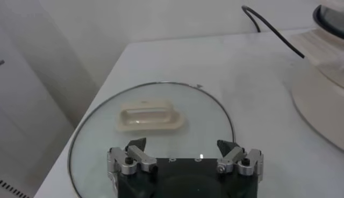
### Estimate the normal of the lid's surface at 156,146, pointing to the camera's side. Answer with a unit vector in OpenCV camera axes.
x=-0.10, y=-0.74, z=-0.67

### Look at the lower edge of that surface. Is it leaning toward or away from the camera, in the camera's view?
toward the camera

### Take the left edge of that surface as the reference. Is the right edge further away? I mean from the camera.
no

